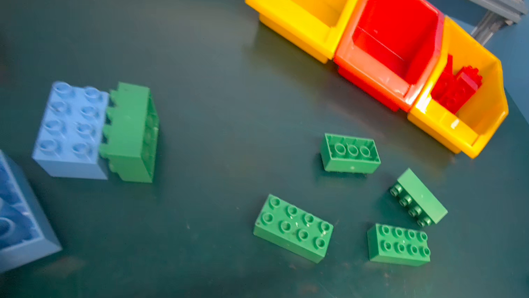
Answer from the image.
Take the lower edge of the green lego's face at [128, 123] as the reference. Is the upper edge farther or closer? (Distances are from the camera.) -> Farther.
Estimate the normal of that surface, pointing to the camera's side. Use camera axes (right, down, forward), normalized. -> x=0.11, y=-0.62, z=-0.78
